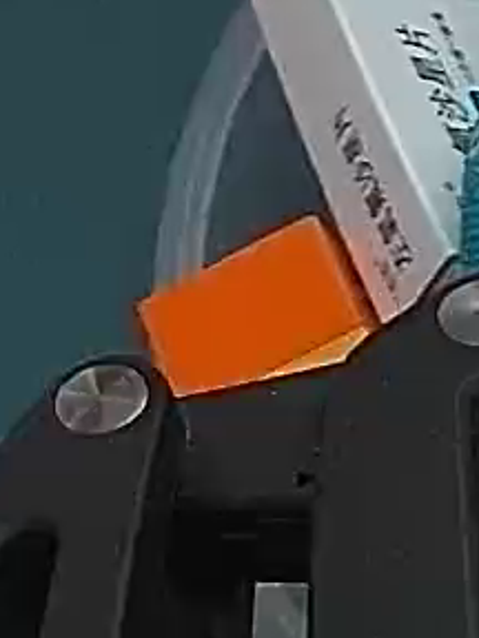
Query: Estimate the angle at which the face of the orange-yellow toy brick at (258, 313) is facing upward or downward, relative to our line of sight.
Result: 24 degrees up
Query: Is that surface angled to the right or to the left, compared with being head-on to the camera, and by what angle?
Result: 27 degrees left
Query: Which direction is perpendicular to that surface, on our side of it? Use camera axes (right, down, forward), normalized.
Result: (-0.44, -0.37, -0.82)
